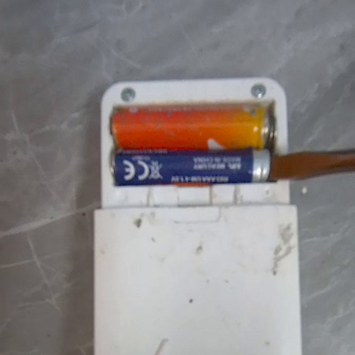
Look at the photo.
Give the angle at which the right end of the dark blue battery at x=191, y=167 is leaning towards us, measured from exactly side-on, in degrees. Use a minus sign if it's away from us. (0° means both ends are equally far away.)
4

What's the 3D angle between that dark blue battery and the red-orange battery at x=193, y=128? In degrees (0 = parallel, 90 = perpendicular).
1 degree

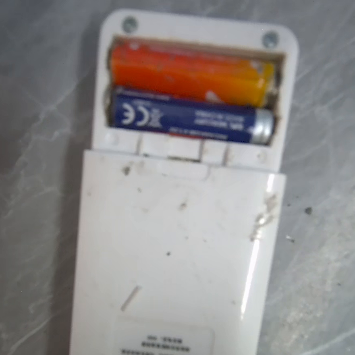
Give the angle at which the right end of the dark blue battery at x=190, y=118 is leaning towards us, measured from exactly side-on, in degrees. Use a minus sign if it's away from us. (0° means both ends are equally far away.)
-3

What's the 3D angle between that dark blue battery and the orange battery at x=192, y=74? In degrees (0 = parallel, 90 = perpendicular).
2 degrees

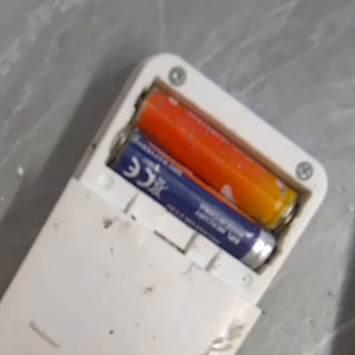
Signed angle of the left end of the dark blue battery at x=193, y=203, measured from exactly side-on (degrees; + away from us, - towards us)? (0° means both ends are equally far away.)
-11

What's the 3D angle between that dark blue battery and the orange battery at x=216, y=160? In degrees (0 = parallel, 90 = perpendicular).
4 degrees

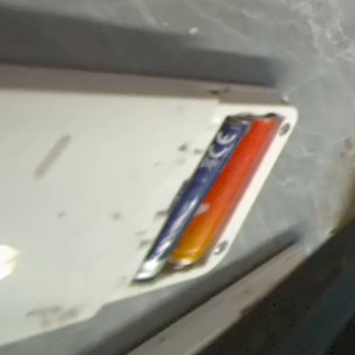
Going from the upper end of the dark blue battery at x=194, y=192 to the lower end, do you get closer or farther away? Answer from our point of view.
farther away

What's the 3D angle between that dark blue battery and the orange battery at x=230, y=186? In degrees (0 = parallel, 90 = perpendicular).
5 degrees

